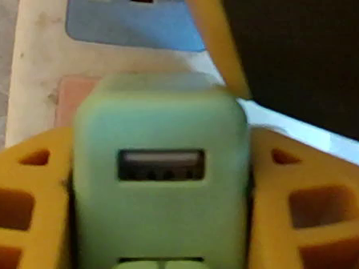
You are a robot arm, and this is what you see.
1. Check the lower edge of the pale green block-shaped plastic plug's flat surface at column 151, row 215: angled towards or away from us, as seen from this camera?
Away
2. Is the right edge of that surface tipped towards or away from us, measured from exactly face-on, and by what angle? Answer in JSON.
{"direction": "none", "degrees": 0}
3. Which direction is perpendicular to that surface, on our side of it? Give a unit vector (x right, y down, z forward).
[0.05, 0.24, -0.97]
